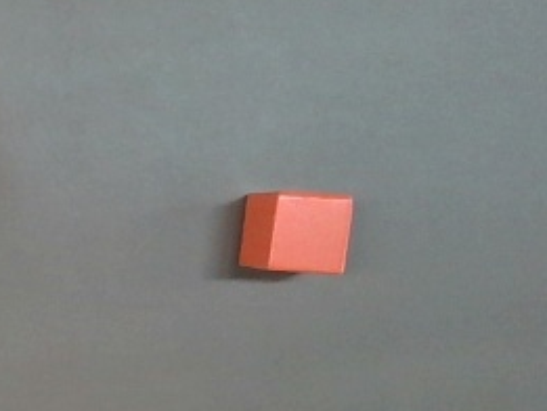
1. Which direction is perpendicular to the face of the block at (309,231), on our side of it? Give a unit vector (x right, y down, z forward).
(0.39, -0.02, -0.92)
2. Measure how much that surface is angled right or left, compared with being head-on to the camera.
25° right
